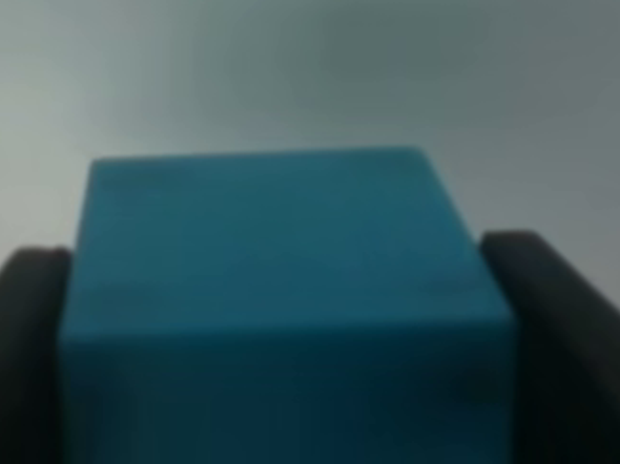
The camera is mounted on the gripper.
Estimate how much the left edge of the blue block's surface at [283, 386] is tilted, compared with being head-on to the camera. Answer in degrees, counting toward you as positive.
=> 7
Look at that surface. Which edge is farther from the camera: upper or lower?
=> The lower edge.
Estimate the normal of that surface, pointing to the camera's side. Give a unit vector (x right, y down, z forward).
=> x=0.13, y=0.36, z=-0.92
